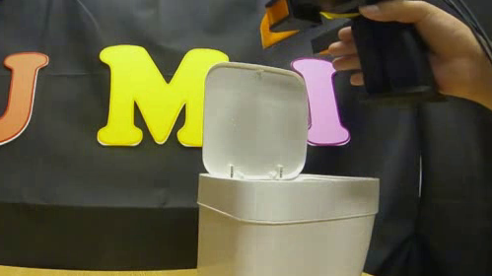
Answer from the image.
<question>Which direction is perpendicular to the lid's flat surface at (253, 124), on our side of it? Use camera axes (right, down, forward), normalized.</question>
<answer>x=0.45, y=-0.02, z=-0.89</answer>
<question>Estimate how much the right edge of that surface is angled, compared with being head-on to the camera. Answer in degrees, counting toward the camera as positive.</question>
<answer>-28</answer>
